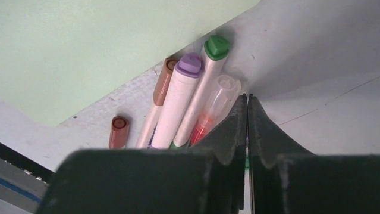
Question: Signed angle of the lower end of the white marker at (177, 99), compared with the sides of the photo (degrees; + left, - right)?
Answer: 20

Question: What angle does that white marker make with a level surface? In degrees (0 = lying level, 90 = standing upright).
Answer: 1 deg

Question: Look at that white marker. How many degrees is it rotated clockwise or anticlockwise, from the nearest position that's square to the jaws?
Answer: 23 deg clockwise

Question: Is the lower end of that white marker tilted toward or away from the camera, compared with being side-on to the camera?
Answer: away

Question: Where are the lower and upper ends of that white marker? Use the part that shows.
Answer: (159, 149) and (194, 53)

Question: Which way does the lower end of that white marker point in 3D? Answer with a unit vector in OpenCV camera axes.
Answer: (-0.23, 0.56, 0.80)

